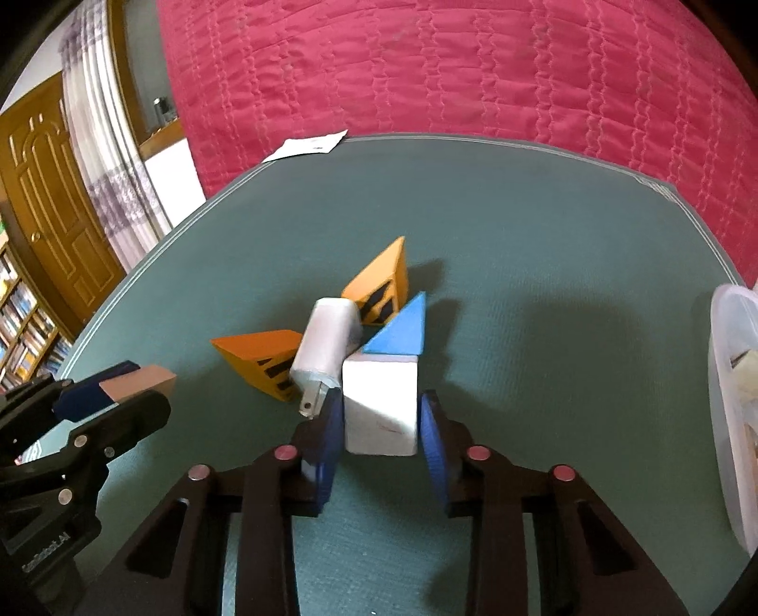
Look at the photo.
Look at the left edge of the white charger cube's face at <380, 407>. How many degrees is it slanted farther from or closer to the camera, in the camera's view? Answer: farther from the camera by 8°
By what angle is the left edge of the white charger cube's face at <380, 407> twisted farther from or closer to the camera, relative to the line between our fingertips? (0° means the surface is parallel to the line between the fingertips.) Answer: farther from the camera by 8°
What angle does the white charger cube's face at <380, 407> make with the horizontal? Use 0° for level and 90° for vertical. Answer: 40°
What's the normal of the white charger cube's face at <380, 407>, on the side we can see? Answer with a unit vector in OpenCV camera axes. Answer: [-0.14, -0.05, -0.99]
